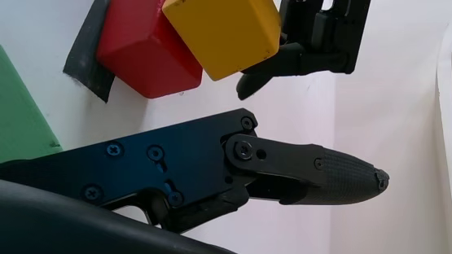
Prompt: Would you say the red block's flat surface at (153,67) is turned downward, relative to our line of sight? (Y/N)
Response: Y

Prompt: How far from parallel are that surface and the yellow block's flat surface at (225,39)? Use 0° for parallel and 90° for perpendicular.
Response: 20°

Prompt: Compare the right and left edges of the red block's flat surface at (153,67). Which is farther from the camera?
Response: left

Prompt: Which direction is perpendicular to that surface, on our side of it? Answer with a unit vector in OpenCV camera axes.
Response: [-0.16, 0.87, -0.47]

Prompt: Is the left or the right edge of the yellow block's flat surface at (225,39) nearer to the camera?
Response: right

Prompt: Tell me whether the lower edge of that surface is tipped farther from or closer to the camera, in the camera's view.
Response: farther

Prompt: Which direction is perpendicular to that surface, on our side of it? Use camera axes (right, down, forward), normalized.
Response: [-0.13, 0.66, -0.74]

